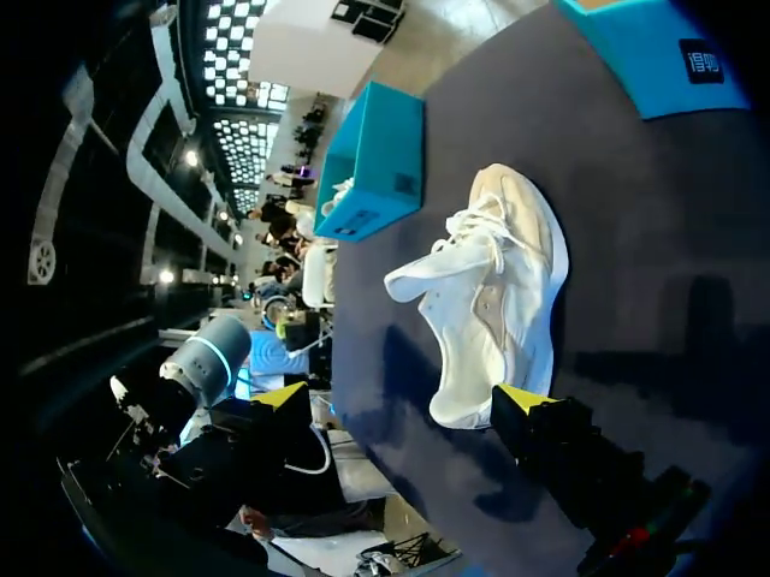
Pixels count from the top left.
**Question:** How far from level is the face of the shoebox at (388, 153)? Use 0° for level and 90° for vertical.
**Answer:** 90°

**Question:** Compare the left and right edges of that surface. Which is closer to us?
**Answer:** left

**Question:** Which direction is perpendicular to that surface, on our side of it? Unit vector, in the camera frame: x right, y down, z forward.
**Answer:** (0.44, -0.02, -0.90)

